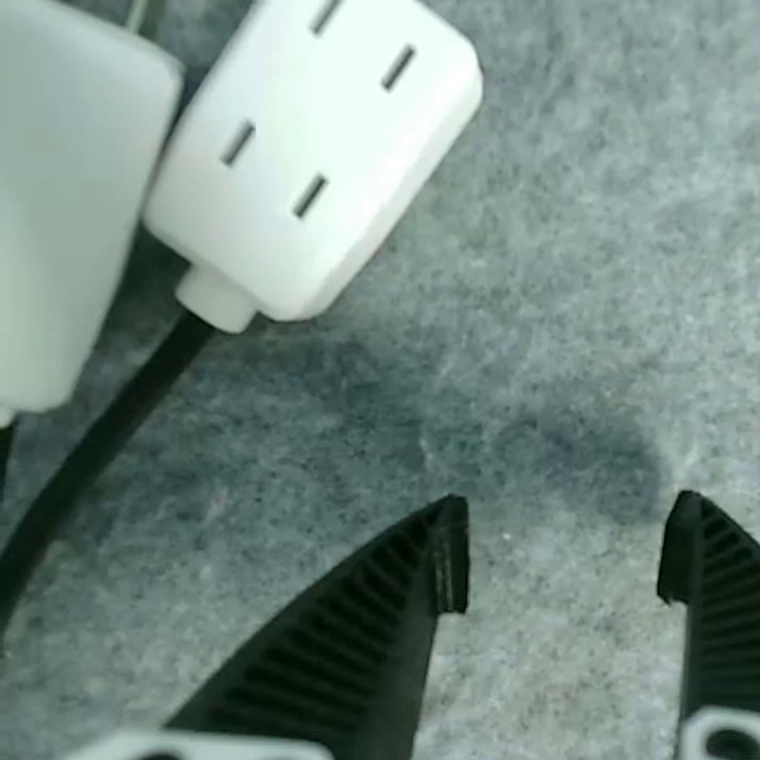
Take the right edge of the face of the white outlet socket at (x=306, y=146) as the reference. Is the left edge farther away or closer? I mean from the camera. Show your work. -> Normal (right, down, forward): x=-0.13, y=0.17, z=-0.98
Result: Farther away.
